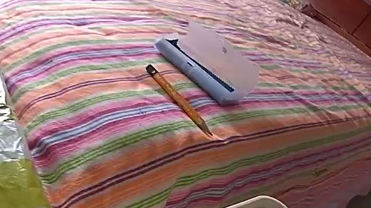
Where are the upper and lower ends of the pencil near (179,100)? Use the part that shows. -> (146,66) and (211,135)
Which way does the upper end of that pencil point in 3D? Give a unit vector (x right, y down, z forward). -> x=-0.58, y=-0.62, z=0.54
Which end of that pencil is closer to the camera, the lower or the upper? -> the lower end
